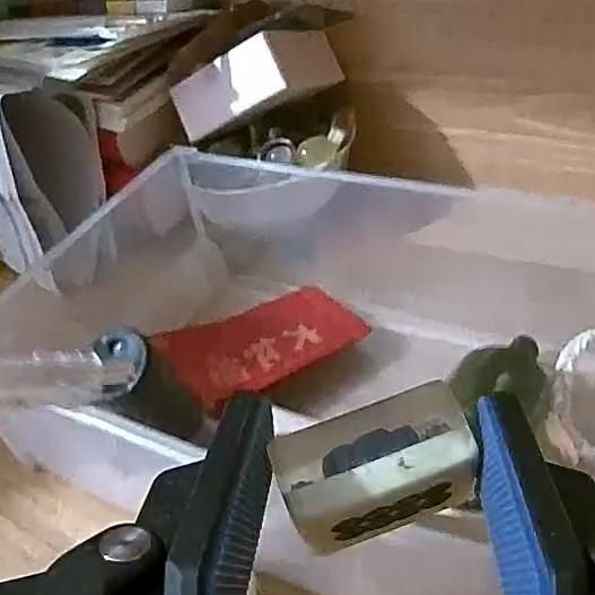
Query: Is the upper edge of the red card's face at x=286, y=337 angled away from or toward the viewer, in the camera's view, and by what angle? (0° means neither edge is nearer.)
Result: away by 52 deg
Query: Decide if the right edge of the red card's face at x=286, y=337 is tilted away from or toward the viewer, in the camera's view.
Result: toward
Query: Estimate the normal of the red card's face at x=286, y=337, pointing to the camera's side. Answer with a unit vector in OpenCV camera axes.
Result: [-0.11, -0.81, -0.57]
